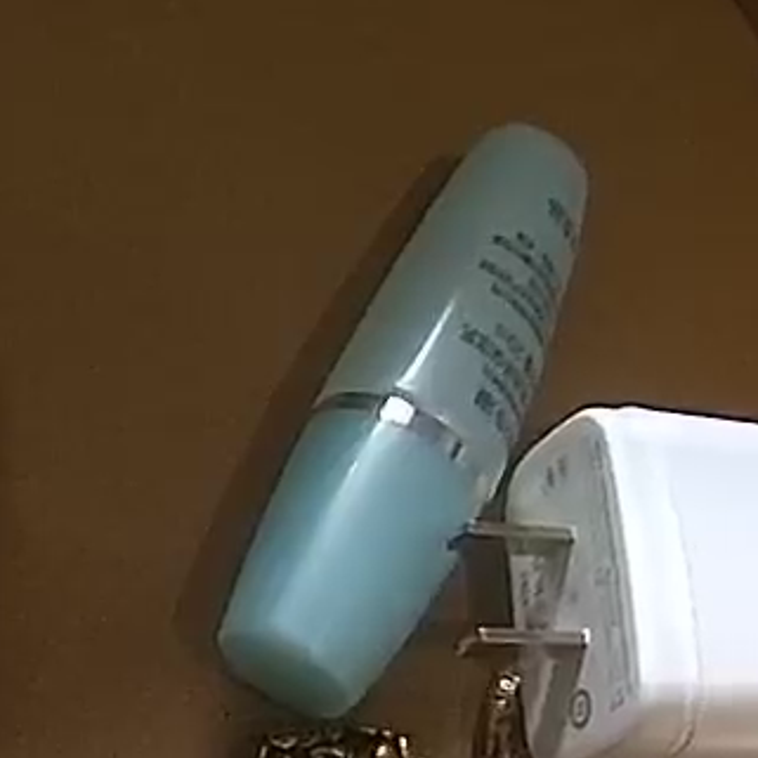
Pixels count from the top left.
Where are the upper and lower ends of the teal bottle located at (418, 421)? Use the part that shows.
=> (544, 131) and (270, 703)
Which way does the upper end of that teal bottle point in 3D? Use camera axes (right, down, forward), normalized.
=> (0.40, -0.75, 0.53)
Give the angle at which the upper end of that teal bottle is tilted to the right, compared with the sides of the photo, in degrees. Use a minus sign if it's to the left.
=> 26
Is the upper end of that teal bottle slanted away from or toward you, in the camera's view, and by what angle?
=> 33° away from me
